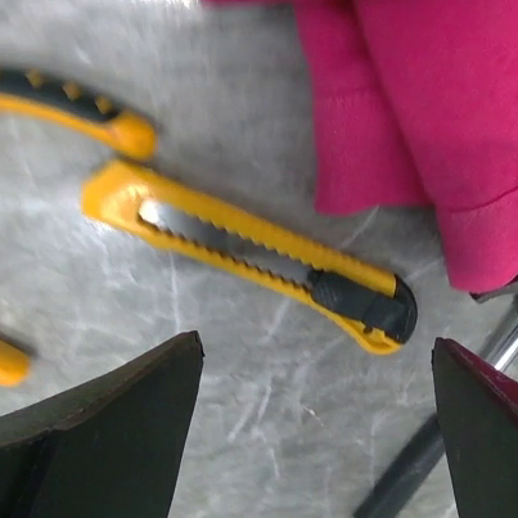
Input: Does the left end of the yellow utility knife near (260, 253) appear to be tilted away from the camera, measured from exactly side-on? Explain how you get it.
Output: Ends: left (87, 179); right (417, 320)
Axis, right to left (right, down, forward): [-0.91, -0.39, -0.13]
Result: nope
